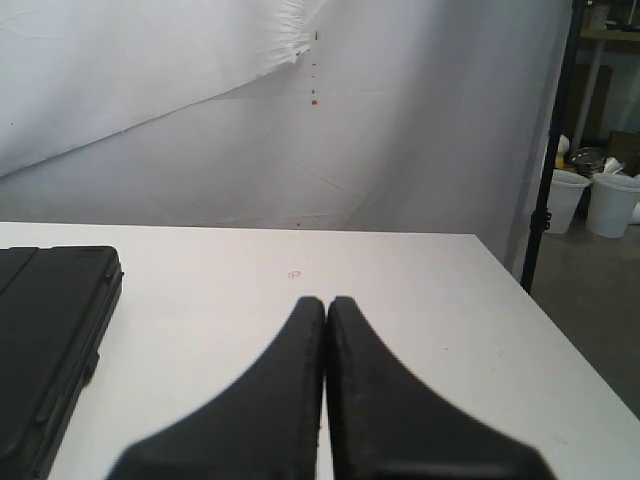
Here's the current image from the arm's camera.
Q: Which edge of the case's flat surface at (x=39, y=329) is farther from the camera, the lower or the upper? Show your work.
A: Normal (right, down, forward): x=0.10, y=-0.90, z=-0.42
Result: the upper edge
